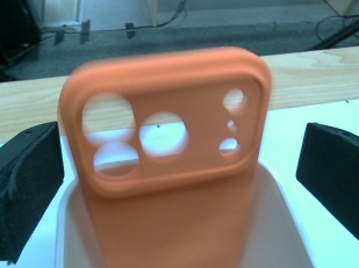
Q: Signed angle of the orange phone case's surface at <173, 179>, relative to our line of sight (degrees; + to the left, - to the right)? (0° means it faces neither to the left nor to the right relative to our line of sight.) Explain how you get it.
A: Normal (right, down, forward): [0.22, 0.53, -0.82]
Result: -15
